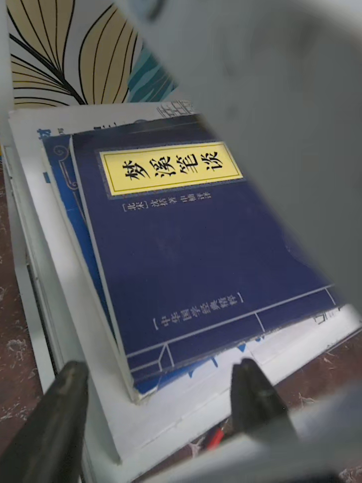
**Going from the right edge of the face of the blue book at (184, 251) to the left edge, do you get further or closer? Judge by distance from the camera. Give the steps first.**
Normal (right, down, forward): [0.32, -0.51, -0.80]
Result: closer

